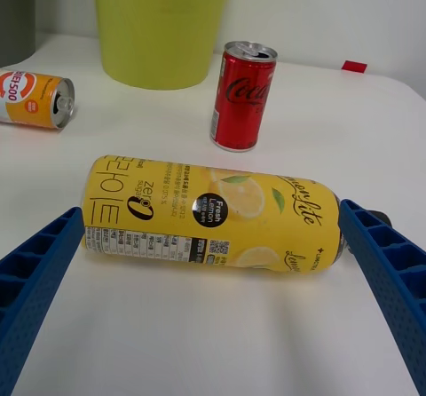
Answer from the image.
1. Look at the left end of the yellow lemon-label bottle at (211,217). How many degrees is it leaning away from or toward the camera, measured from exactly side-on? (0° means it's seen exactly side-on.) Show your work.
Ends: left (82,202); right (342,232)
Axis, right to left (right, down, forward): (-0.99, -0.11, -0.08)
Result: 5 degrees toward
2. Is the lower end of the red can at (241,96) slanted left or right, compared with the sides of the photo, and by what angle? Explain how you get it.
Ends: lower (229,150); upper (252,42)
Result: 12 degrees left
